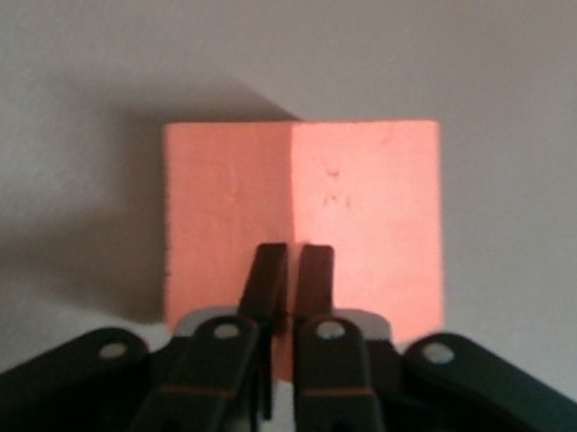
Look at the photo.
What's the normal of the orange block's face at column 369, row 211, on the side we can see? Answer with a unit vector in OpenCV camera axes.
x=0.63, y=0.18, z=-0.75
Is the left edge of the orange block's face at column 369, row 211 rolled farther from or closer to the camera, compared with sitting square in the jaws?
Closer
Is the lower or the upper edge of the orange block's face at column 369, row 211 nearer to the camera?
Upper
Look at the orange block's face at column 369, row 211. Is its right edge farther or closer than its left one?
Farther
